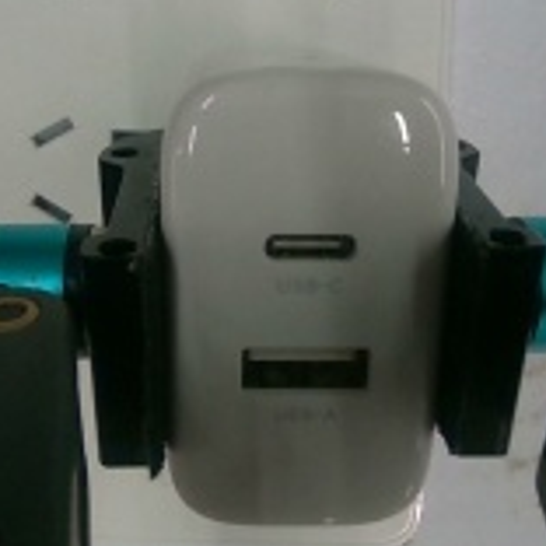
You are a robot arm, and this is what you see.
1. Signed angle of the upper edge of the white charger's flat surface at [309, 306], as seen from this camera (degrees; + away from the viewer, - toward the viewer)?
-17
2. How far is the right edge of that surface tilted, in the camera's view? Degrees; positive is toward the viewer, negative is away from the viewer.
-5
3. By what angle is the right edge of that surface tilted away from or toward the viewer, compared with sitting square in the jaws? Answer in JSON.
{"direction": "toward", "degrees": 2}
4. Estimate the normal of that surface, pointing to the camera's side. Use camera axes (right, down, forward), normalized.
[0.04, 0.25, -0.97]
